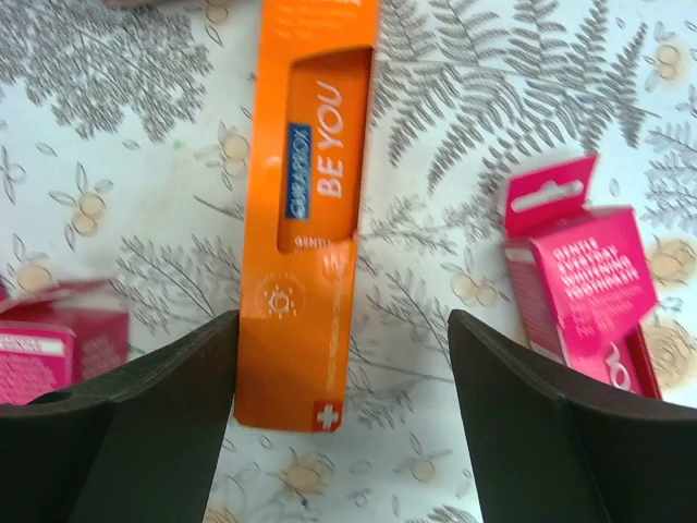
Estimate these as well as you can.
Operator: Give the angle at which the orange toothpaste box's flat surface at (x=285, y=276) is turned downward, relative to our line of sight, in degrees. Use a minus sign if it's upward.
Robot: 4
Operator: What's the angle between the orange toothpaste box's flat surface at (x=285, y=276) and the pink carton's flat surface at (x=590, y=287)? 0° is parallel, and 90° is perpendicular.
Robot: 3 degrees
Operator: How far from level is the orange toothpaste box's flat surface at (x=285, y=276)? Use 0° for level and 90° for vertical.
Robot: 1 degree
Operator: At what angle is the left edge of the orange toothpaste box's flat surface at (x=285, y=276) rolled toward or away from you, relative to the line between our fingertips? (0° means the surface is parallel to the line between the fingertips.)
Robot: 3 degrees toward me
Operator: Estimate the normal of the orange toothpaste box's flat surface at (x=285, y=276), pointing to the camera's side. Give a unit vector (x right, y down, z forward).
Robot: x=0.04, y=0.04, z=-1.00
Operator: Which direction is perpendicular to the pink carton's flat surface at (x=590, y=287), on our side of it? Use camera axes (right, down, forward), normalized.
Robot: x=0.03, y=-0.02, z=-1.00
